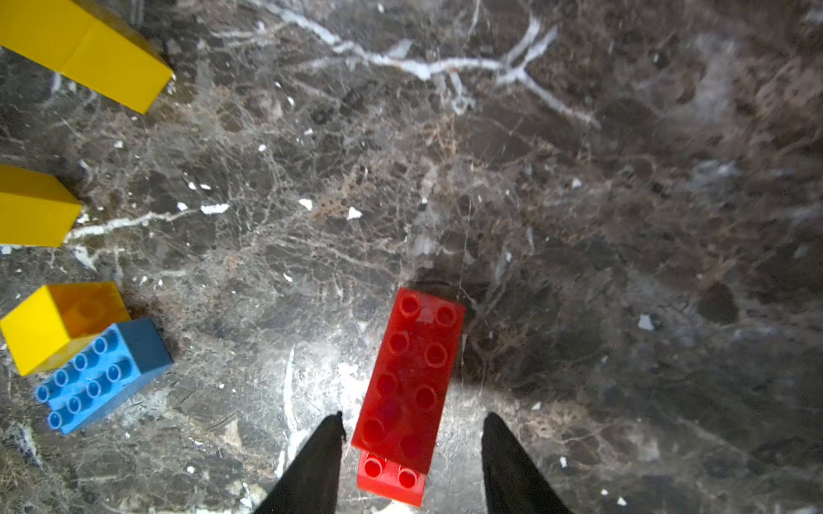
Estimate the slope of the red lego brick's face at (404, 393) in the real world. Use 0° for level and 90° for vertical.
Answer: 25°
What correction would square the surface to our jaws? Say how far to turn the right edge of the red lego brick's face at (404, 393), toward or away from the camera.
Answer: turn it toward the camera by 1°
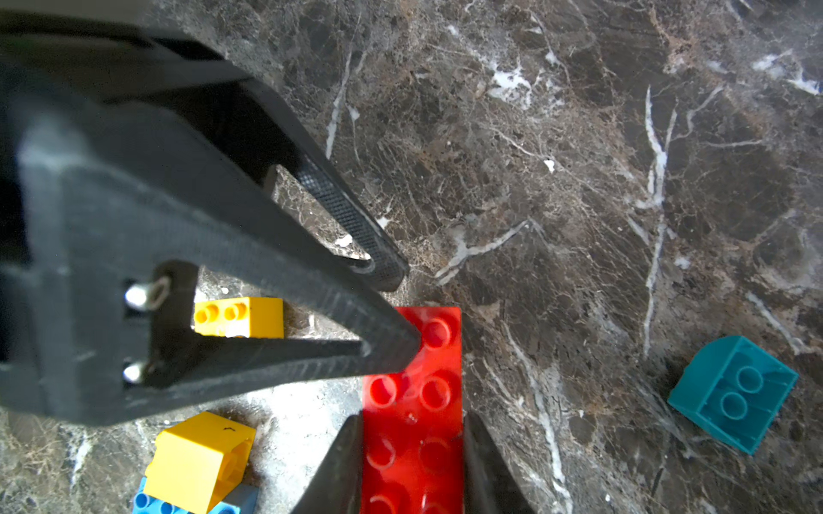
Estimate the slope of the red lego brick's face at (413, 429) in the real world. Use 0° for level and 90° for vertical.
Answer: 6°
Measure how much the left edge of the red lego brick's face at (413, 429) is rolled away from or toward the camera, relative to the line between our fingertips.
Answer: away by 3°
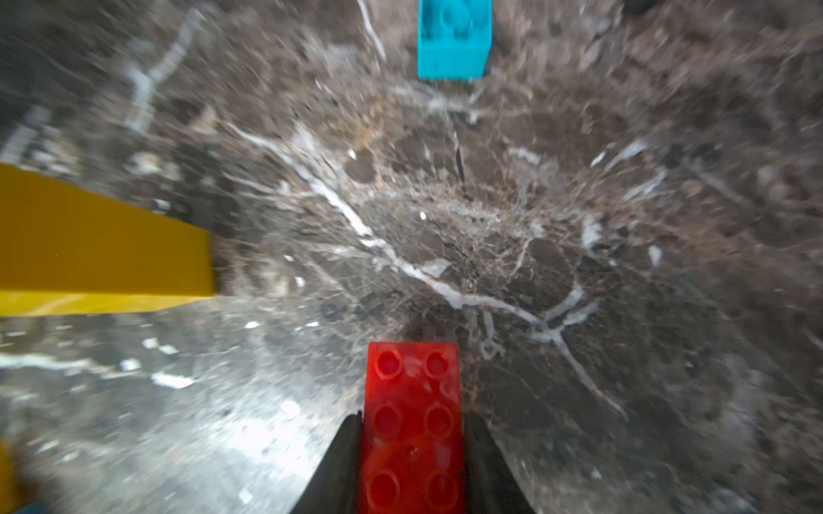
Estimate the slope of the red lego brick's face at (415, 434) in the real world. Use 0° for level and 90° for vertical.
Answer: 26°
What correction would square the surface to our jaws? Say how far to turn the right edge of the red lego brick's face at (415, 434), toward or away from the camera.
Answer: turn it toward the camera by 3°
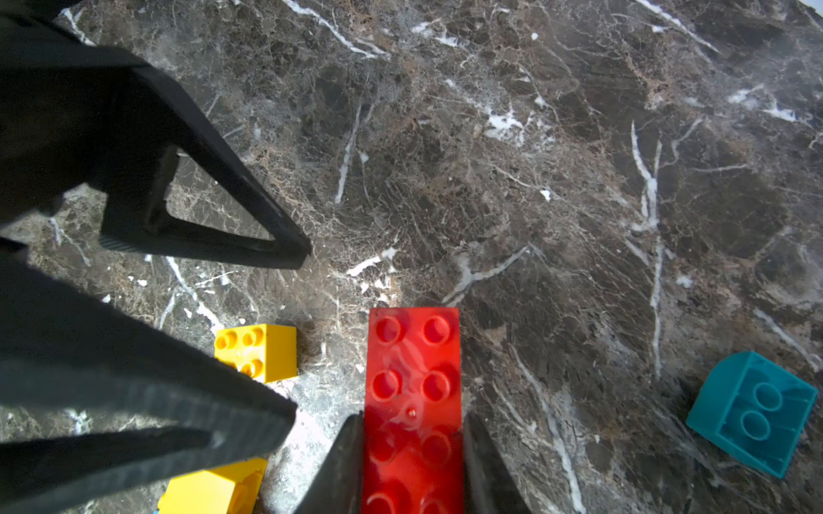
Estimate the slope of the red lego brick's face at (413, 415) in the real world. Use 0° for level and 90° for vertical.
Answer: 8°
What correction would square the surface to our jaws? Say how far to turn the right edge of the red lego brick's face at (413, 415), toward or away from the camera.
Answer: turn it away from the camera by 5°
